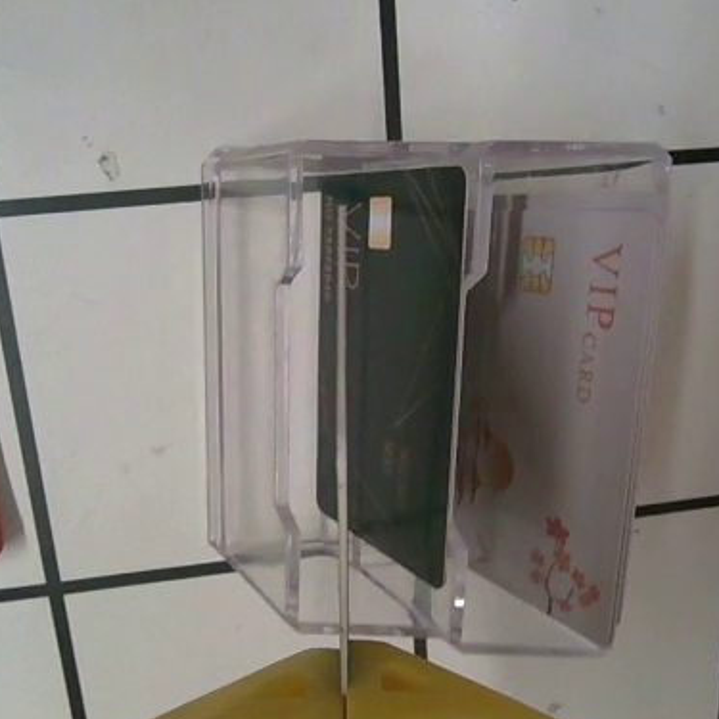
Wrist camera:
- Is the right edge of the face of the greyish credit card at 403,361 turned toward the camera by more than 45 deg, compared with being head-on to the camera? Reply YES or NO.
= YES
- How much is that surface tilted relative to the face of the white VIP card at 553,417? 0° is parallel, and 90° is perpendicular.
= 3 deg
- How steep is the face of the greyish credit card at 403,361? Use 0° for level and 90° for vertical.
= 70 deg
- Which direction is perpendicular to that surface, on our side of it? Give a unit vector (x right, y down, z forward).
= [-0.86, 0.07, -0.51]
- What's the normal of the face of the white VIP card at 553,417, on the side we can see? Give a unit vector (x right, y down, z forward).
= [-0.84, 0.11, -0.53]
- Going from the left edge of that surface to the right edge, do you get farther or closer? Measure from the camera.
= closer
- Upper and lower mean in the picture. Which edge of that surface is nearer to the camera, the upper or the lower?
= the upper edge
